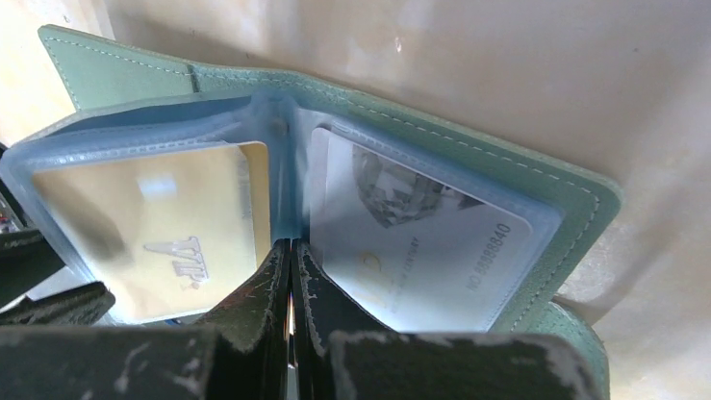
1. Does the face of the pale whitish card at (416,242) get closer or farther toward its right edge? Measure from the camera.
Closer
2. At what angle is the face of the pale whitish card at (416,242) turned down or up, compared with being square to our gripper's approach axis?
6 degrees up
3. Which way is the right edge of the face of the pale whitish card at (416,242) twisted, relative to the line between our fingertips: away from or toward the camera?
Toward
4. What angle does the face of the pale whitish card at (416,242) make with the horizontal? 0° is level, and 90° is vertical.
3 degrees
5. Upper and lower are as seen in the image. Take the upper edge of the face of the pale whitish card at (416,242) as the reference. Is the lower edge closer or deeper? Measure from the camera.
Deeper
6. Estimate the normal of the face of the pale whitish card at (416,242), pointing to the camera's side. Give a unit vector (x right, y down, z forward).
[-0.50, 0.57, -0.65]
